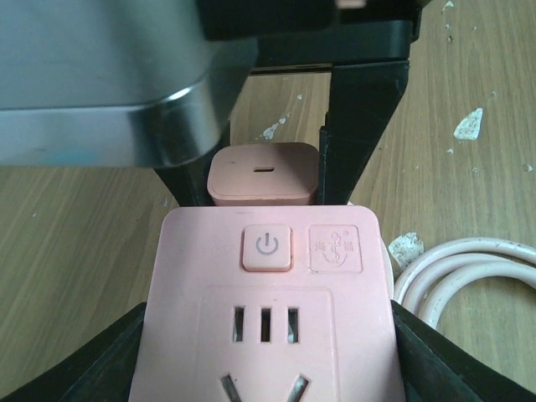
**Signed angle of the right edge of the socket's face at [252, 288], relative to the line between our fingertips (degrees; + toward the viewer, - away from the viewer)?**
2

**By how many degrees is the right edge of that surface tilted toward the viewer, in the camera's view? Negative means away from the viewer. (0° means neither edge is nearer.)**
6

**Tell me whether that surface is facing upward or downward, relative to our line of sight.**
Upward.

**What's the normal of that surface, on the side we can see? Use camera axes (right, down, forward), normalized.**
(-0.05, -0.50, -0.86)

